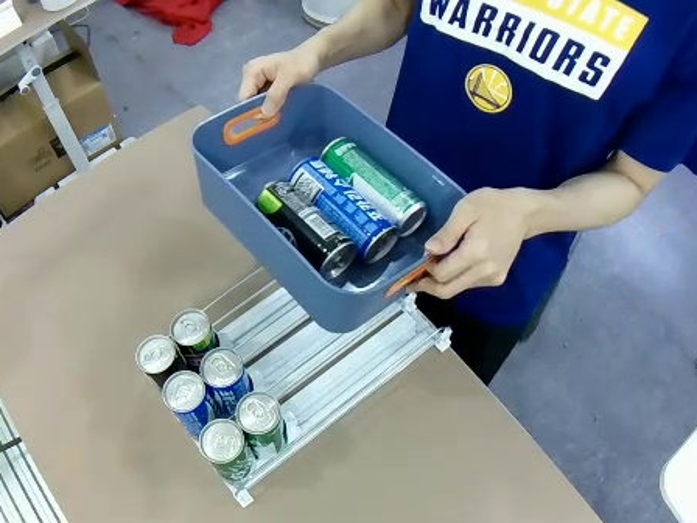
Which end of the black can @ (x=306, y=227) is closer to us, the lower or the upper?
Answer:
The lower end.
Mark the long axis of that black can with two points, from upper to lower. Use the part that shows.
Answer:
(x=266, y=186) and (x=346, y=269)
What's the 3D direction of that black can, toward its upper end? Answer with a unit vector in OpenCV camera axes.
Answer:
[-0.63, -0.67, 0.39]
